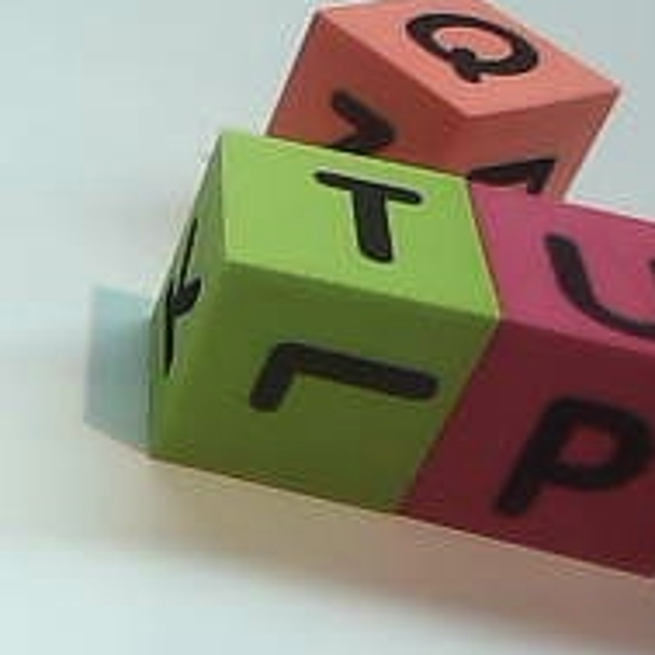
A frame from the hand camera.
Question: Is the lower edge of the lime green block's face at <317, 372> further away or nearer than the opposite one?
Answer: further away

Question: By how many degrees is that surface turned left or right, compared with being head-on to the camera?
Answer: right by 6°

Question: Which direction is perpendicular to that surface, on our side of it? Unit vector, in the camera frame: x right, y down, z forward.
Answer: (0.09, 0.57, -0.82)

